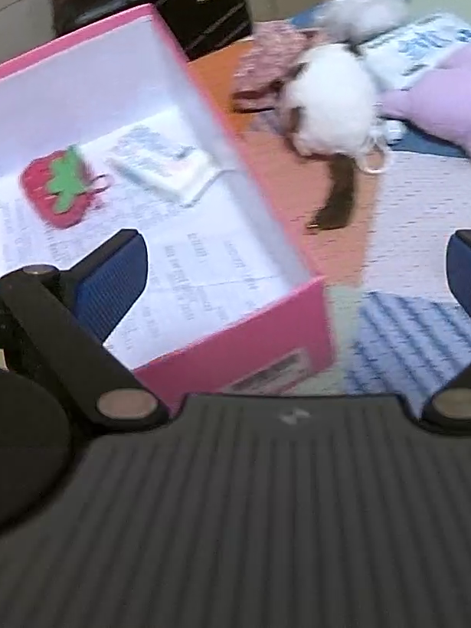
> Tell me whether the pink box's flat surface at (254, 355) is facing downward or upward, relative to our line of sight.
Down
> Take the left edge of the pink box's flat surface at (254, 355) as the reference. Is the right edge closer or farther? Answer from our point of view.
Farther
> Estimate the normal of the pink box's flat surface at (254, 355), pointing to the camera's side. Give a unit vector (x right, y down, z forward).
x=0.41, y=0.77, z=-0.49
